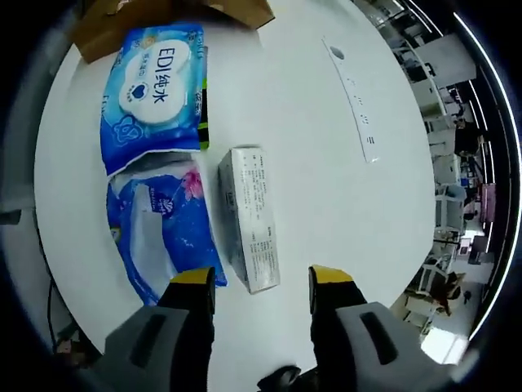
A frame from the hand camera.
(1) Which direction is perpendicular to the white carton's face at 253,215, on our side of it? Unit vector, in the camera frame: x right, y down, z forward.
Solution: (0.37, 0.00, -0.93)
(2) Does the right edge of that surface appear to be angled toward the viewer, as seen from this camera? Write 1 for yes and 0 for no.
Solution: 0
